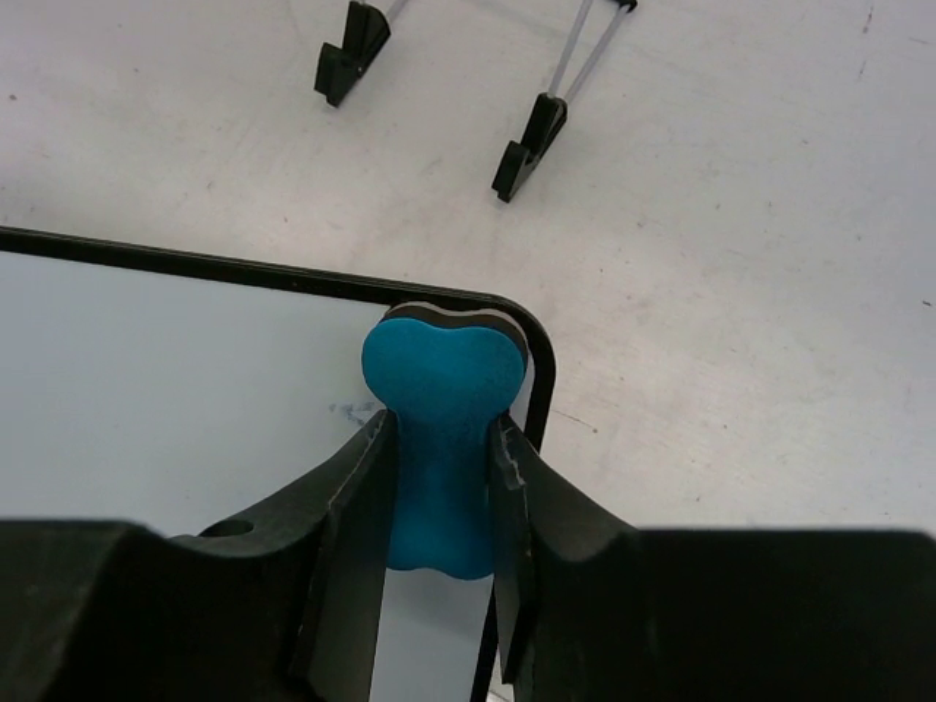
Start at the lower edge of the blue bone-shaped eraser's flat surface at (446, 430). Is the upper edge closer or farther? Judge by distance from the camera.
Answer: Closer
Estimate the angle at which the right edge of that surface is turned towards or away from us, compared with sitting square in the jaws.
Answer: Towards by 4 deg
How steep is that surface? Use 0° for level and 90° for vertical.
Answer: 24 deg
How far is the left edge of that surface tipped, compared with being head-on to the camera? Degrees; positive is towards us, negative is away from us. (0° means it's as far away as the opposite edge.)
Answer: -6
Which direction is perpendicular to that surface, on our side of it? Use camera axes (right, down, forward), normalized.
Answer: (-0.07, 0.19, -0.98)
